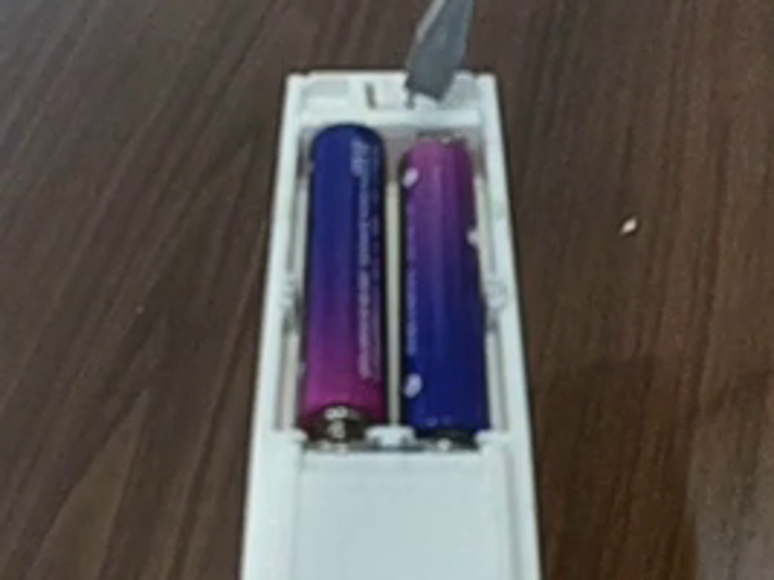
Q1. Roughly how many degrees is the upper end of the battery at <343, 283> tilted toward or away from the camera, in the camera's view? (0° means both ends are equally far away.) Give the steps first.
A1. Ends: upper <347, 126>; lower <340, 440>
Axis, lower to upper (right, down, forward): x=-0.01, y=-0.79, z=0.61
Result: 39 deg away from the camera

